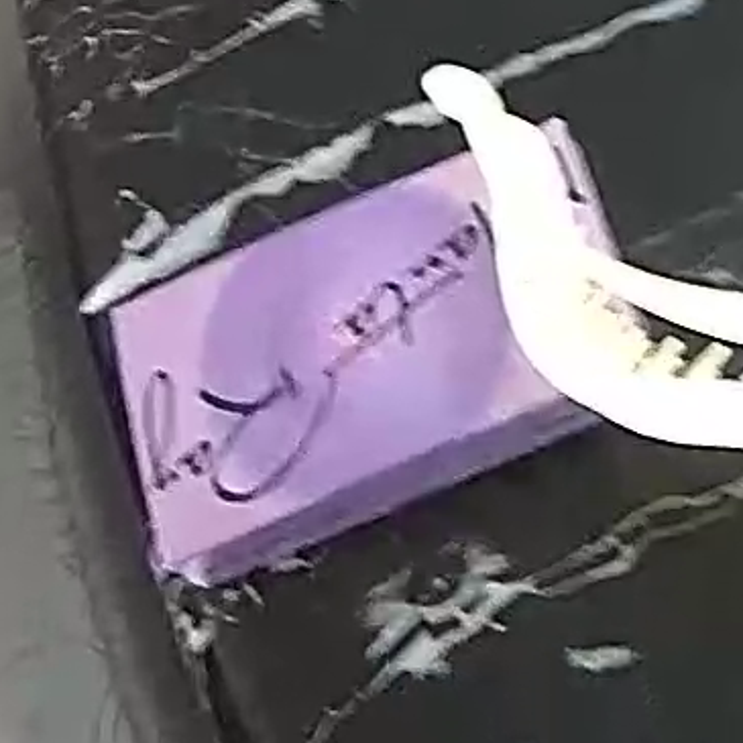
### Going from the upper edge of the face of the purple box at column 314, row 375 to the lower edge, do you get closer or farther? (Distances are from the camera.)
Closer.

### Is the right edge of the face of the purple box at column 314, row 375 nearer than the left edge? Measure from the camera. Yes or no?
Yes.

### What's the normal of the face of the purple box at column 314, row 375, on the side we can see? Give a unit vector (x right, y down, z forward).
(-0.32, -0.33, -0.89)

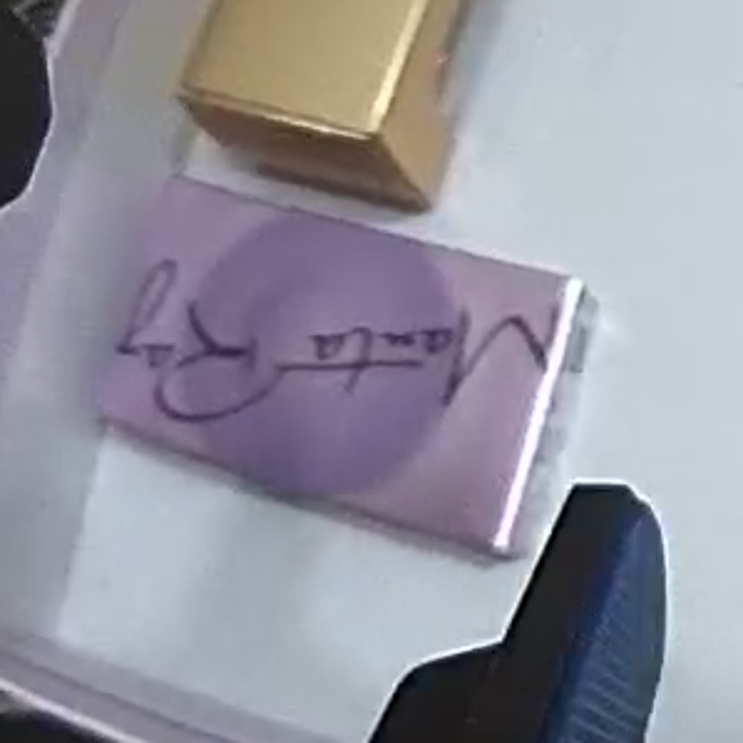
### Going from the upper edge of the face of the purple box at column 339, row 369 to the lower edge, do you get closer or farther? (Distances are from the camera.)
Closer.

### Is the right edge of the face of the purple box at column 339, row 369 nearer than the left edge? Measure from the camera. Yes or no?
Yes.

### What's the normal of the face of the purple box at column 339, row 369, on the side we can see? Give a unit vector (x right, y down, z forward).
(-0.34, -0.20, -0.92)

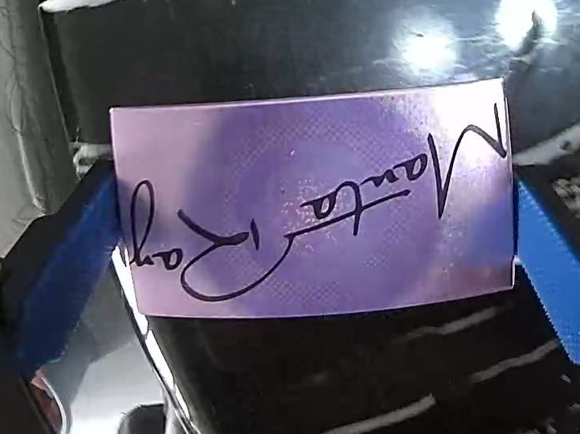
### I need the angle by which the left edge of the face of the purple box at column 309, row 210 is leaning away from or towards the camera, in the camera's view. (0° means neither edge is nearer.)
0°.

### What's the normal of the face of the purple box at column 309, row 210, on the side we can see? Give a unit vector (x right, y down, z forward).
(-0.04, 0.21, -0.98)

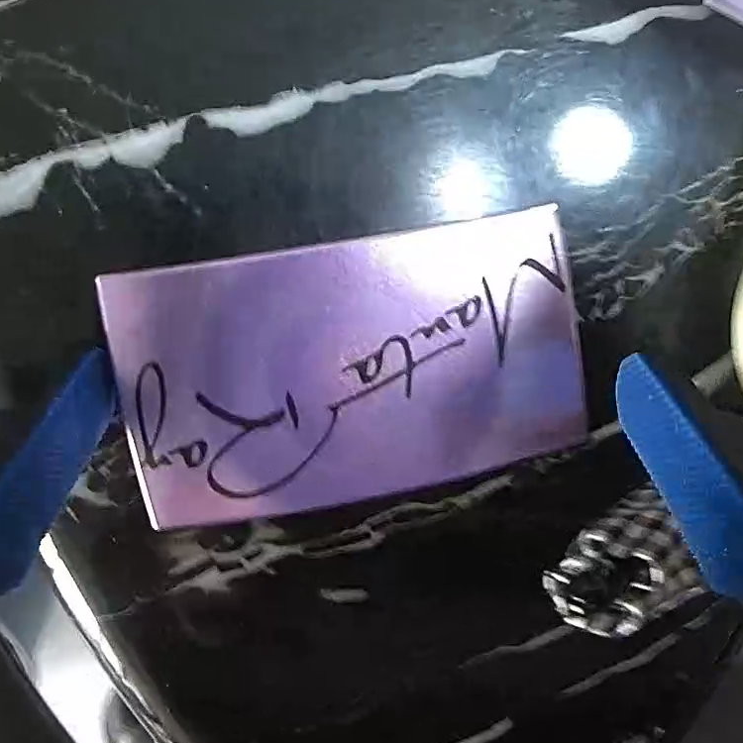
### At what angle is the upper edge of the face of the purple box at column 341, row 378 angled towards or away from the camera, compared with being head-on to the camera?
Towards by 12°.

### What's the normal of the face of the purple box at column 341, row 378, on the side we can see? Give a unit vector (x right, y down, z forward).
(0.18, 0.20, -0.96)

